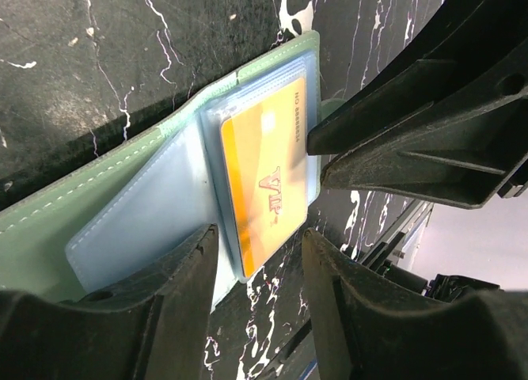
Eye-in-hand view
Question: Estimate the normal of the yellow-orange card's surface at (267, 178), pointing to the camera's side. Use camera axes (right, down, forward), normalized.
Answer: x=0.77, y=0.33, z=-0.54

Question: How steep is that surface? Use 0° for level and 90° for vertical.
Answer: 1°.

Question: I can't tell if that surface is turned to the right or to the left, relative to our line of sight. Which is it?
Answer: Right.

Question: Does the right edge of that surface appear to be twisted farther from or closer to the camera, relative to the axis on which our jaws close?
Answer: Farther.

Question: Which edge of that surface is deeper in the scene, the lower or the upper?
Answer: Lower.

